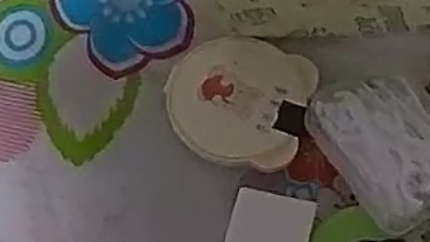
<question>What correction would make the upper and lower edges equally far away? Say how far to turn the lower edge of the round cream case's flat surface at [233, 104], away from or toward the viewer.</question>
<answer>Turn it 19° away from the viewer</answer>
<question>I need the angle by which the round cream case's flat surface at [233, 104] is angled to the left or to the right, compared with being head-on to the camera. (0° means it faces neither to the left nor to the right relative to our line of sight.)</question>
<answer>1° left</answer>
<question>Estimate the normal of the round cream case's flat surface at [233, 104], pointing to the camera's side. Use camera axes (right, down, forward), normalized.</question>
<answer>x=-0.04, y=-0.30, z=-0.95</answer>
